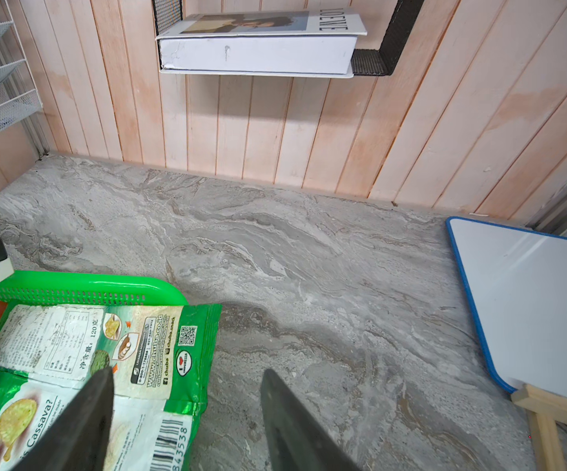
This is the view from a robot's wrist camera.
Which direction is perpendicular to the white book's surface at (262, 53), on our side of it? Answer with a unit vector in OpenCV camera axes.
[-0.08, 0.70, -0.71]

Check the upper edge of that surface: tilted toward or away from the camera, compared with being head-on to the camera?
Toward the camera

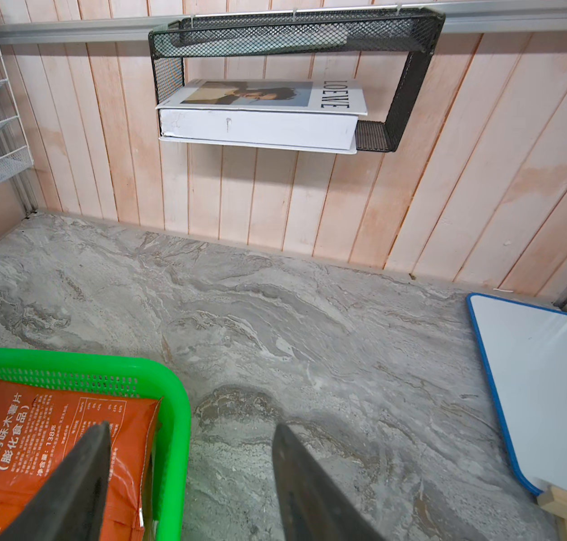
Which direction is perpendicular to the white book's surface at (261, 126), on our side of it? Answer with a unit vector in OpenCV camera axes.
[-0.10, 0.61, -0.79]

